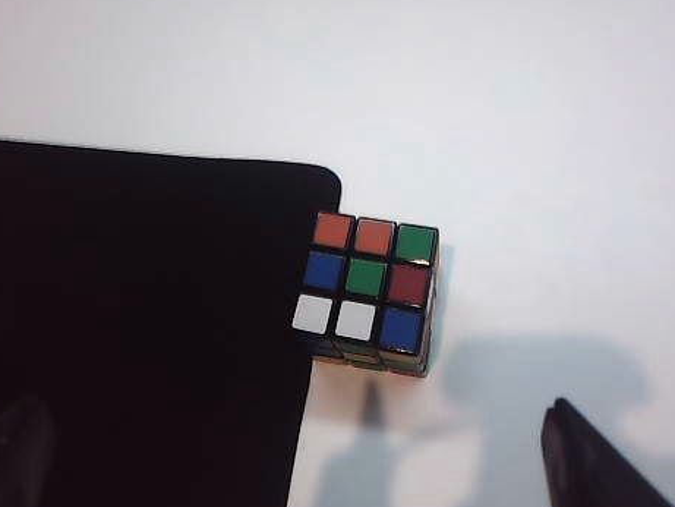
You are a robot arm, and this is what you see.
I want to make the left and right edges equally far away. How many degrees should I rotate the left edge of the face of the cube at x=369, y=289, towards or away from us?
Turn it 6° towards us

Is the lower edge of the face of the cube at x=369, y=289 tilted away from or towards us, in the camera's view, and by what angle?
16° towards us

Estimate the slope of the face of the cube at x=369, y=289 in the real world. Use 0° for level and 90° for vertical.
0°

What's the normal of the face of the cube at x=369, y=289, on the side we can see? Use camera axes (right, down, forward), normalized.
[-0.15, -0.33, -0.93]

